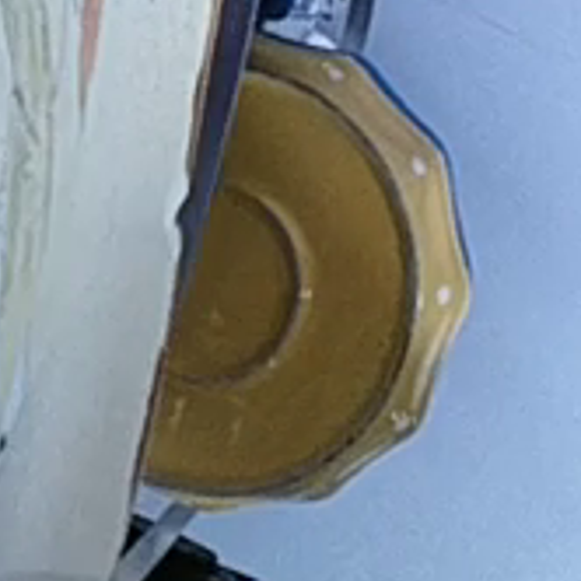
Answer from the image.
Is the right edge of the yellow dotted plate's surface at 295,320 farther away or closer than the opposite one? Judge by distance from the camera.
Closer

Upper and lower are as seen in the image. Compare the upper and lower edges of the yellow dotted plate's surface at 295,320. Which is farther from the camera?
Lower

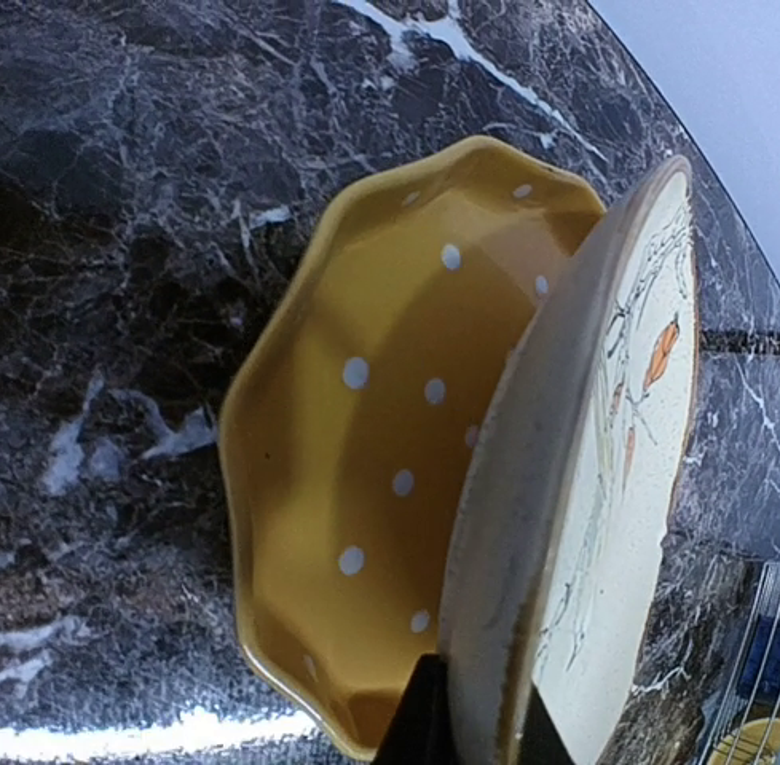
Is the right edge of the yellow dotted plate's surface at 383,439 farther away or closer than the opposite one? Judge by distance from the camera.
Farther away

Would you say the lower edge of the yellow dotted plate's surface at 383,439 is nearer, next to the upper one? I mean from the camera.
No

